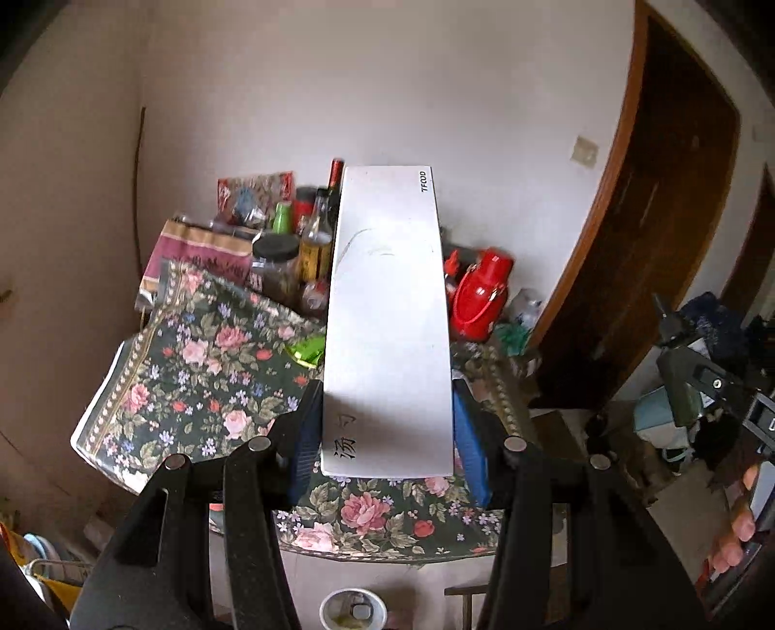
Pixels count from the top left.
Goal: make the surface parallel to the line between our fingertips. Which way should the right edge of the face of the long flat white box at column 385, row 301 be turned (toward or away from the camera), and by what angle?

turn it 3° away from the camera

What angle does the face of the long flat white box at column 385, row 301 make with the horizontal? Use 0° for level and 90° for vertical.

34°

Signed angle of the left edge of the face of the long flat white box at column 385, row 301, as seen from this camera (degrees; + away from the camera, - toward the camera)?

2

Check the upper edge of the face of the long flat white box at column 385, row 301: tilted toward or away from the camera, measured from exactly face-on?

away

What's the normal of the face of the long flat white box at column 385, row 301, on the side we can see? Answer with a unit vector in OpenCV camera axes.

x=-0.03, y=-0.36, z=-0.93

